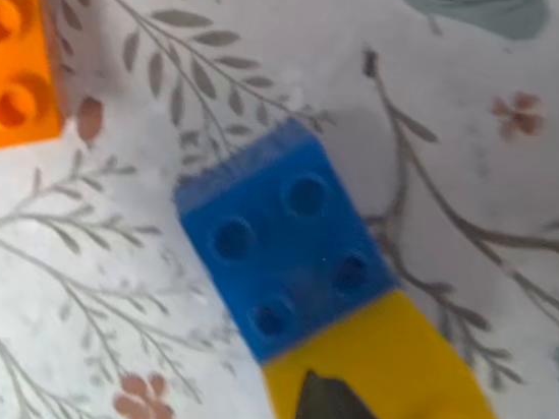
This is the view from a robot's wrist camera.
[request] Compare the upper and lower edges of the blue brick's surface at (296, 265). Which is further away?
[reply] The lower edge.
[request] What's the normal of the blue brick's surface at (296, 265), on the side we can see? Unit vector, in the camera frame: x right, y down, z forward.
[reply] (0.19, 0.29, -0.94)
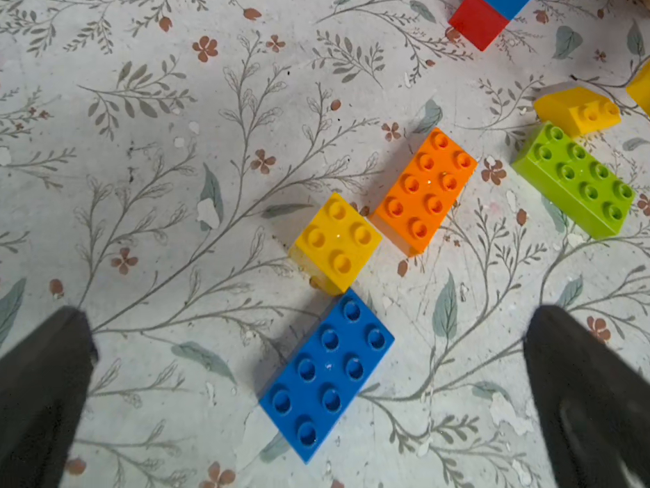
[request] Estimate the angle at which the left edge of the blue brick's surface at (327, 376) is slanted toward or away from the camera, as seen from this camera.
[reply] Toward the camera by 6°.
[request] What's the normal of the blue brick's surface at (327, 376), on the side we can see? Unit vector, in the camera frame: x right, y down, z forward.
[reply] (0.10, -0.15, -0.98)
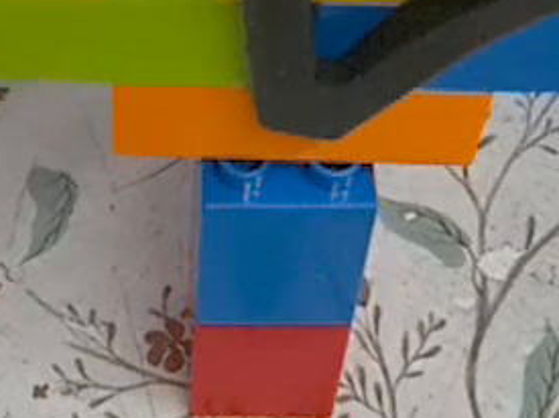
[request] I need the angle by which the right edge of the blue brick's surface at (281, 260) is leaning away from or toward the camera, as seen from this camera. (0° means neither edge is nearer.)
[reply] Away from the camera by 5°.
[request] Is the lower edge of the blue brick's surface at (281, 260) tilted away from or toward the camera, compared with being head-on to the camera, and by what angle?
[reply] Away from the camera by 56°.
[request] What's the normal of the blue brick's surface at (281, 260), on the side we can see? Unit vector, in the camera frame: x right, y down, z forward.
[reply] (0.05, 0.81, -0.59)
